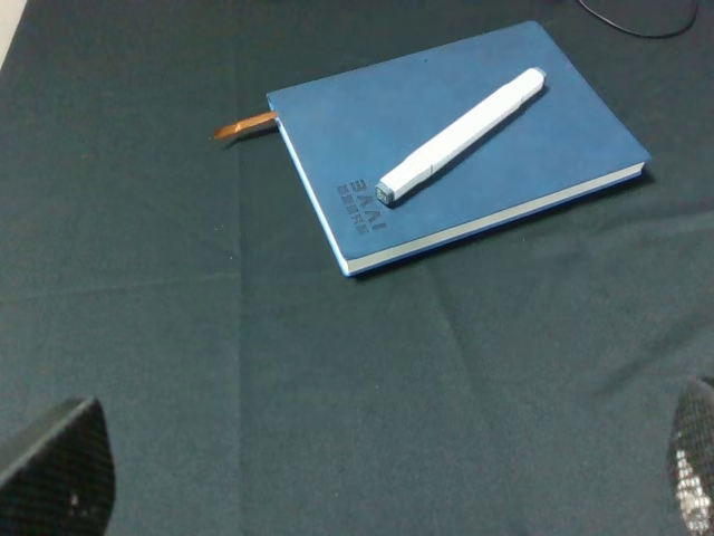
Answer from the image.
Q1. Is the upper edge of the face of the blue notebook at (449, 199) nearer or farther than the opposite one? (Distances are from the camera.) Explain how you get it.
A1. Normal (right, down, forward): x=-0.01, y=-0.56, z=-0.83
Result: farther

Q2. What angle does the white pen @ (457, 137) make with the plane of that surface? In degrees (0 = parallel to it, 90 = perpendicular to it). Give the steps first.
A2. Ends: left (378, 198); right (543, 72)
Axis, right to left (right, down, forward): x=-0.72, y=0.58, z=-0.39
Other normal: x=-0.01, y=-0.56, z=-0.83
Result: 1 degree

